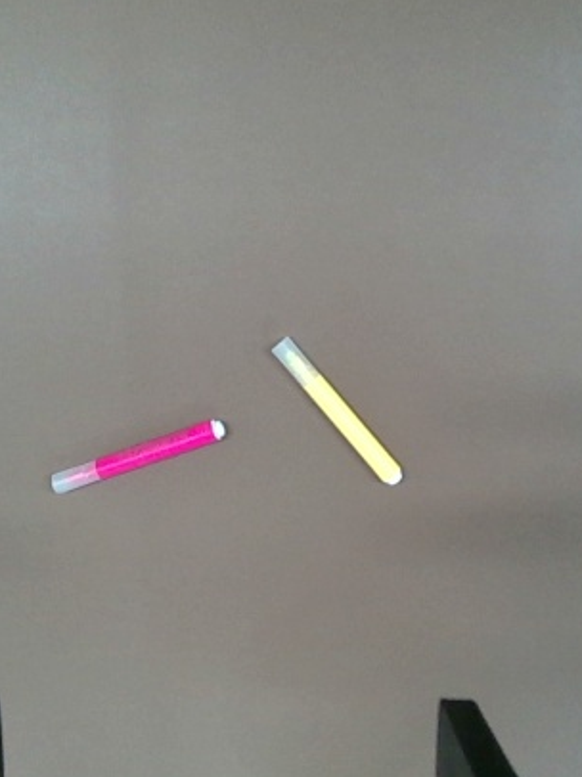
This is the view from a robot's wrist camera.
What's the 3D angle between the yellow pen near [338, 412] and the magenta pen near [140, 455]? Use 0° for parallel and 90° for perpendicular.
68 degrees
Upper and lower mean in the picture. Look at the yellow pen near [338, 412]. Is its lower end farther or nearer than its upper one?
Farther
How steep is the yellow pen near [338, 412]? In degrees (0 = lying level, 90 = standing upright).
0 degrees
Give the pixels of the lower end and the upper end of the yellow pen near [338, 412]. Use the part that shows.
[399, 481] and [278, 343]
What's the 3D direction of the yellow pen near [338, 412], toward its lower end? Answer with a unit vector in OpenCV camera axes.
[0.66, 0.74, 0.13]
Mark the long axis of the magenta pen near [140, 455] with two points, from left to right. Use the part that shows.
[51, 485] and [225, 427]
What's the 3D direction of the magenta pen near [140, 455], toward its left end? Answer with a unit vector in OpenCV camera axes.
[-0.94, 0.31, 0.09]
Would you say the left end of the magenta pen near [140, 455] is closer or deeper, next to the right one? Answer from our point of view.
Deeper
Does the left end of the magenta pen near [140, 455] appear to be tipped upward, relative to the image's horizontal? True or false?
False
